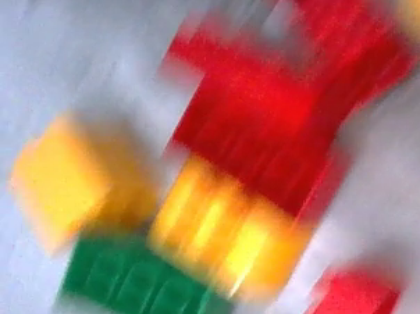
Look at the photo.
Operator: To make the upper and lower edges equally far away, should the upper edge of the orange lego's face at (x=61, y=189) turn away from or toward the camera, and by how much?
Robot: turn it toward the camera by 5°
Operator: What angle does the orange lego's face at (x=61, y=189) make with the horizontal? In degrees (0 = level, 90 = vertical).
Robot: 1°
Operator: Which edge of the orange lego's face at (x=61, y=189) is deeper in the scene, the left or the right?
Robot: left
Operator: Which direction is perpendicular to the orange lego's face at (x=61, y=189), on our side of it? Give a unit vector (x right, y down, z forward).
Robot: (-0.56, -0.11, -0.82)
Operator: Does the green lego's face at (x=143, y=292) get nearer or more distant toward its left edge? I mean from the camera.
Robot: more distant
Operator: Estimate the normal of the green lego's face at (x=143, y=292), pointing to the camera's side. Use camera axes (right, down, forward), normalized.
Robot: (-0.54, -0.13, -0.83)
